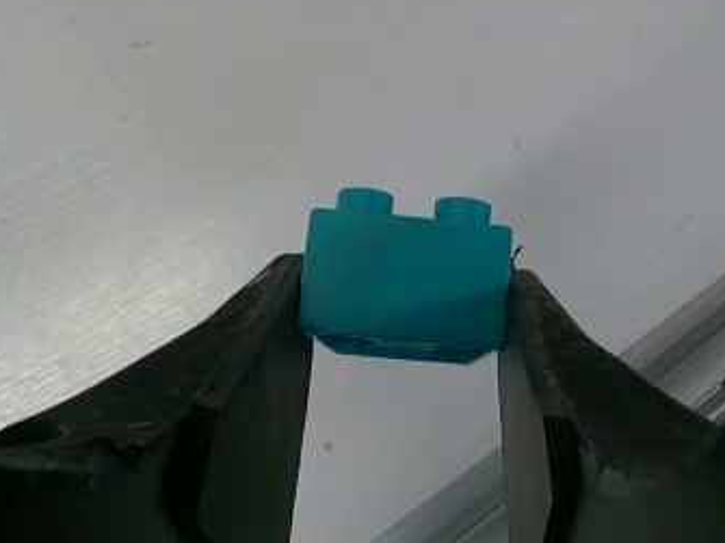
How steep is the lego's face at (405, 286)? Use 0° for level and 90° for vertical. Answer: 11°.
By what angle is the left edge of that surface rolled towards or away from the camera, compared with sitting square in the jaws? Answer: 2° towards the camera.
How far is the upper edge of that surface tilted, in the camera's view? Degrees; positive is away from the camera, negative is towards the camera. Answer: 2
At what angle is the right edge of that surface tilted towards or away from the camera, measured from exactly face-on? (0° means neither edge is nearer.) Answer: 1° towards the camera.
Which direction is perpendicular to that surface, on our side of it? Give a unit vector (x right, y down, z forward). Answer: x=-0.06, y=-0.05, z=-1.00
